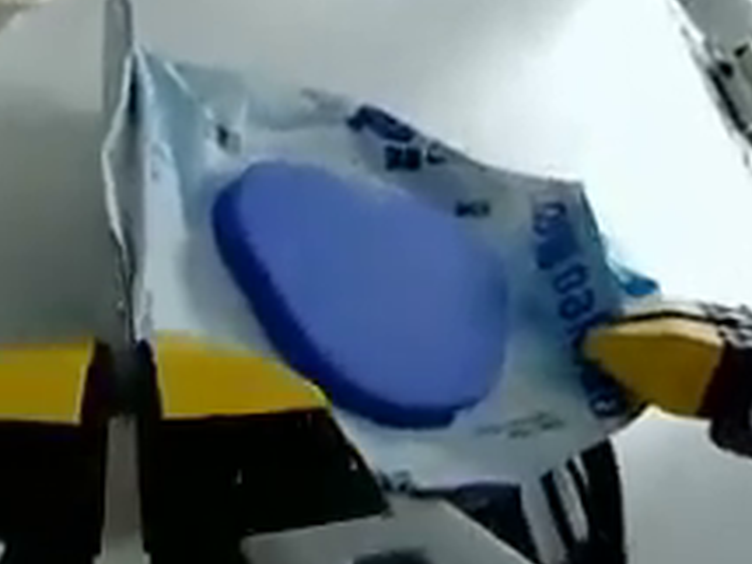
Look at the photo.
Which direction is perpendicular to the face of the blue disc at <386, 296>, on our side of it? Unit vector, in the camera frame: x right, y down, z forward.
(0.70, -0.36, -0.62)
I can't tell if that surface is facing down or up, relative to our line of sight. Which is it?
Up.
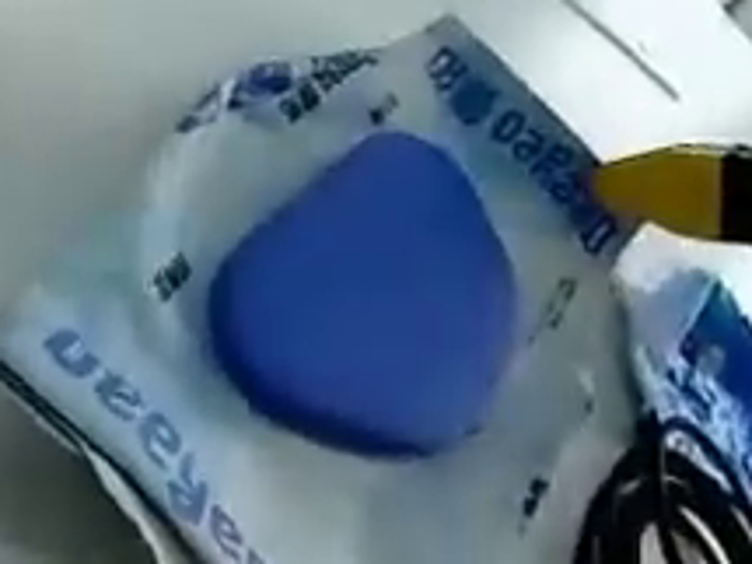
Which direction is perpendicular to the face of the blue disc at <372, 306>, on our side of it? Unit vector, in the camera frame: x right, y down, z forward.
(0.58, -0.47, -0.67)
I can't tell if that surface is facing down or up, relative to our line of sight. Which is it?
Up.
